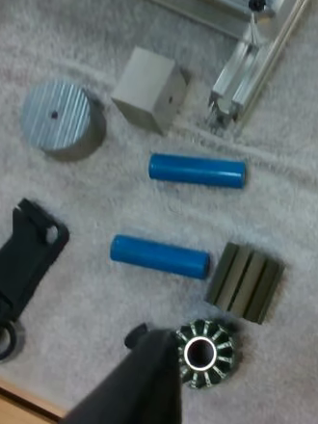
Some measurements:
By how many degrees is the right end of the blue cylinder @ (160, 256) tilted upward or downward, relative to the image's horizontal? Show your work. Ends: right (208, 267); left (110, 245)
Result: Down by 13°
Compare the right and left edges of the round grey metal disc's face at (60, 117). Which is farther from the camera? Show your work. Normal (right, down, forward): (-0.22, -0.19, -0.96)
Result: Left
